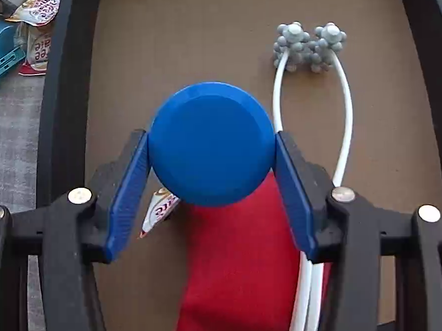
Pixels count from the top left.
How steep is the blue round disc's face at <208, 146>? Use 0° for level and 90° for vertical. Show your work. Normal (right, down, forward): x=0.01, y=0.18, z=-0.98
Up: x=-0.03, y=-0.06, z=-1.00
Result: 14 deg.
